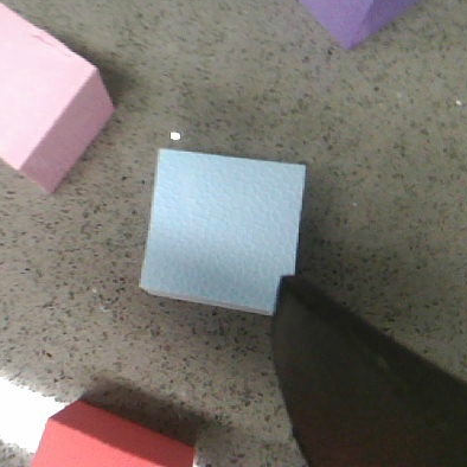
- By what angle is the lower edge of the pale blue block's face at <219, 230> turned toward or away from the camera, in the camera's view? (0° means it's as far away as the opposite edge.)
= Toward the camera by 8 degrees.
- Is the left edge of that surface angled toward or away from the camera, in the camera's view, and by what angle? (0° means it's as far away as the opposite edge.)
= Toward the camera by 2 degrees.
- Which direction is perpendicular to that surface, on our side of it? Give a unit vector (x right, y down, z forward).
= x=0.05, y=-0.13, z=-0.99
